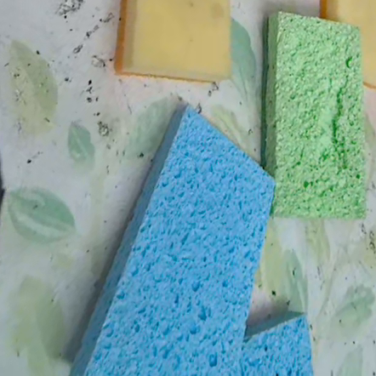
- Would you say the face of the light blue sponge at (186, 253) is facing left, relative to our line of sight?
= no
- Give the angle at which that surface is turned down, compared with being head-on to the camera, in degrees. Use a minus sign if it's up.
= -8
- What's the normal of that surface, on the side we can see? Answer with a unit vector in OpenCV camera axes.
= (0.58, -0.17, -0.80)
